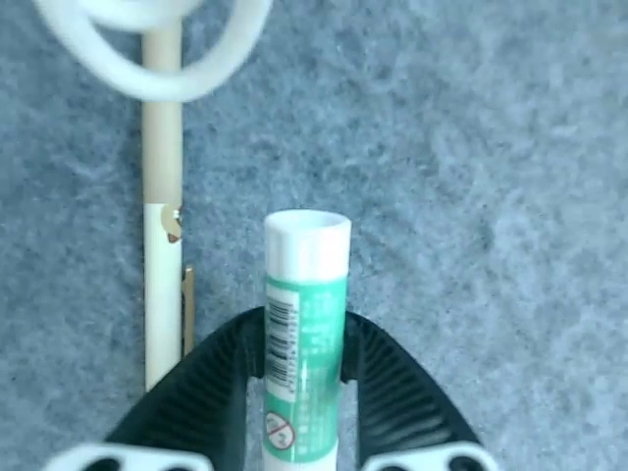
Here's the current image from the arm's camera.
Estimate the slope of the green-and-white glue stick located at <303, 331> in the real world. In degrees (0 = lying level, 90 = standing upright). 3°.
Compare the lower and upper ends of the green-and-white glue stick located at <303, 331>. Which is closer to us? Upper.
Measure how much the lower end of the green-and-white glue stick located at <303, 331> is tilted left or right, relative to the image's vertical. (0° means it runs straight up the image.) 2° left.
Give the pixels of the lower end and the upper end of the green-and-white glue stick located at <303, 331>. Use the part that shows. <299, 470> and <306, 210>
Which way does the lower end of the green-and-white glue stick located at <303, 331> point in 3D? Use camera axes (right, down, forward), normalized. x=-0.03, y=0.98, z=0.18
